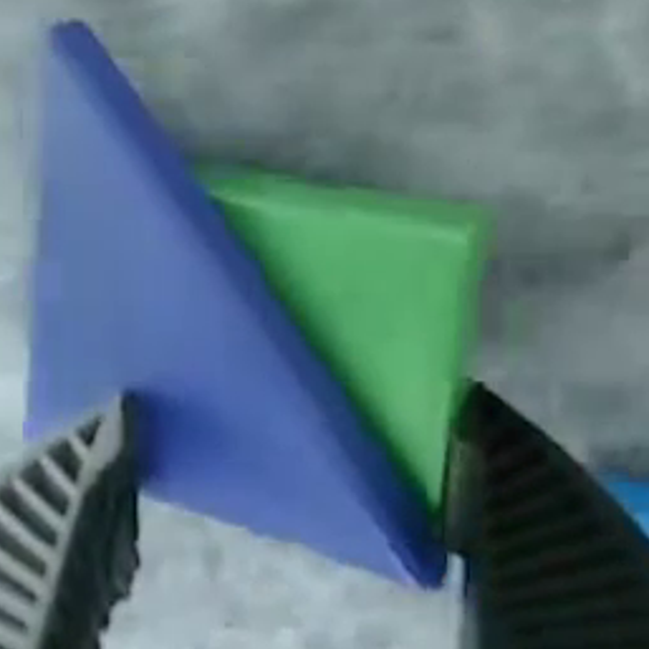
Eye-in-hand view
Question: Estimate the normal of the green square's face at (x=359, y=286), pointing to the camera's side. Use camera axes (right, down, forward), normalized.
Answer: [-0.33, 0.34, -0.88]

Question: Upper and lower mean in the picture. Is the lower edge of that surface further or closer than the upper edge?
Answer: Further

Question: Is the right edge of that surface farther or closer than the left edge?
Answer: Closer

